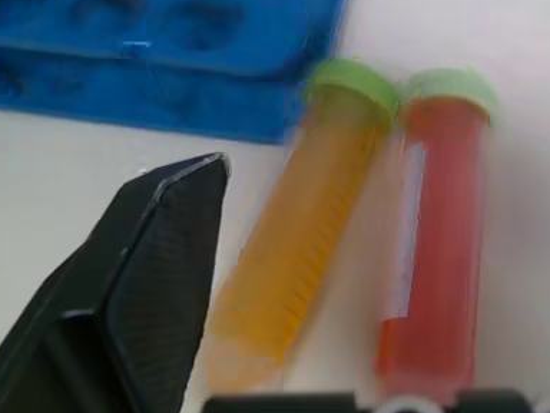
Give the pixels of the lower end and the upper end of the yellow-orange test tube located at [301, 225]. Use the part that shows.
[224, 397] and [371, 68]

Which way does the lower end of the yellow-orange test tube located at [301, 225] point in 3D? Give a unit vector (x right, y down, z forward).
[-0.40, 0.85, -0.34]

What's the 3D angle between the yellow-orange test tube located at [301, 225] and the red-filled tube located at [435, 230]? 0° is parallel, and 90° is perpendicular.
13 deg.

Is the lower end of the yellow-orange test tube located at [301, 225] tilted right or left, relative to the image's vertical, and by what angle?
Left by 24 deg.

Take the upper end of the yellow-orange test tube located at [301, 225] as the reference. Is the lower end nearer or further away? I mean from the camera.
Nearer.

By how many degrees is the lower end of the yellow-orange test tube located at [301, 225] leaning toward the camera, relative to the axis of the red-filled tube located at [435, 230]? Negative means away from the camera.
-5

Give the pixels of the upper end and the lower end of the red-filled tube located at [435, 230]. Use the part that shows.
[445, 70] and [425, 400]

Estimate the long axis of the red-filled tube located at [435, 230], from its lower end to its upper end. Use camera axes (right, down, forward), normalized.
[0.20, -0.88, 0.43]

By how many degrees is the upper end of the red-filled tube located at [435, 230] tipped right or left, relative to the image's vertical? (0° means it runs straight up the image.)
Right by 4 deg.

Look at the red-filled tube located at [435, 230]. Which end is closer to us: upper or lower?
Lower.

